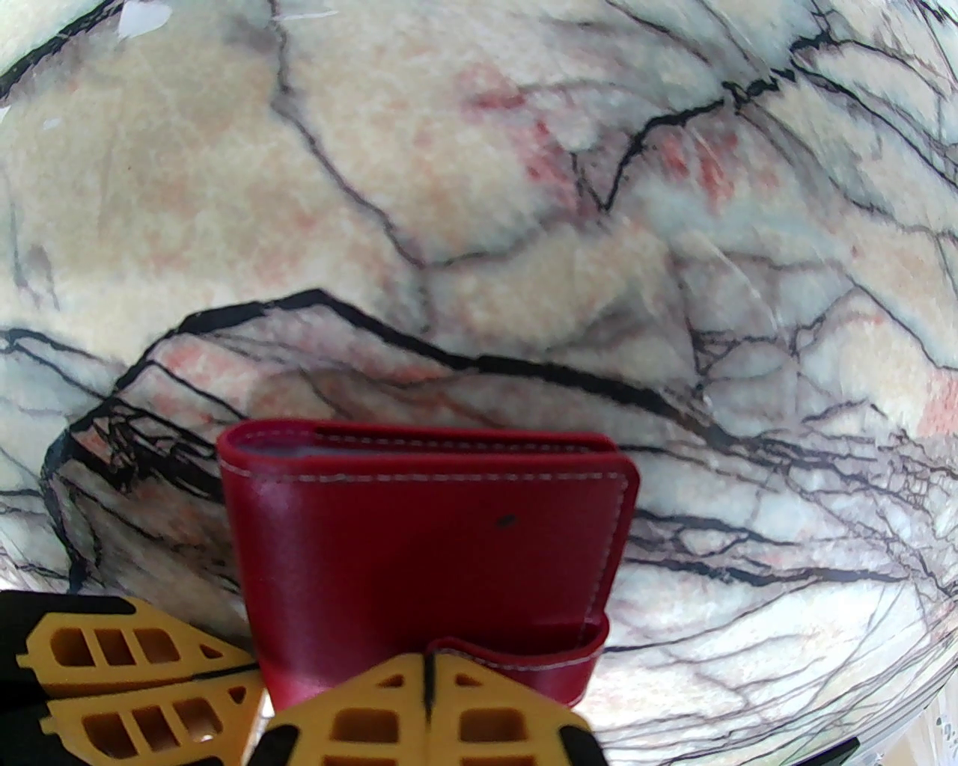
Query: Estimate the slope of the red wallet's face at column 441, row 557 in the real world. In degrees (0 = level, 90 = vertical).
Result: 5°
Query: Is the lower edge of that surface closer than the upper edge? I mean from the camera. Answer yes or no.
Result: No
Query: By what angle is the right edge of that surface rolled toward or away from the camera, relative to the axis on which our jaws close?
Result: Away from the camera by 4°
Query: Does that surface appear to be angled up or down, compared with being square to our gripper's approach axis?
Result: Up
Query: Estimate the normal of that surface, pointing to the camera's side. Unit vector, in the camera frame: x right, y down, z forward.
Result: (0.15, 0.26, -0.95)
